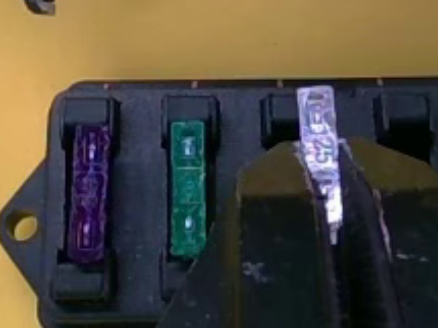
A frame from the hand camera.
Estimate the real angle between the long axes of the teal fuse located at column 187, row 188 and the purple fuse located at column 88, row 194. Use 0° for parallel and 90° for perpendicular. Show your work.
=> Ends: lower column 187, row 257; upper column 187, row 121
Axis, upper to lower (right, down, forward): [0.02, 0.98, -0.20]
Other ends: upper column 92, row 126; lower column 84, row 263
Other axis, lower to upper: [0.00, -0.95, 0.31]
Result: 6 degrees.
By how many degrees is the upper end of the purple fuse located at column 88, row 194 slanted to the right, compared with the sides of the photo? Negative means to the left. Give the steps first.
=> Ends: upper column 92, row 126; lower column 84, row 263
Result: 4
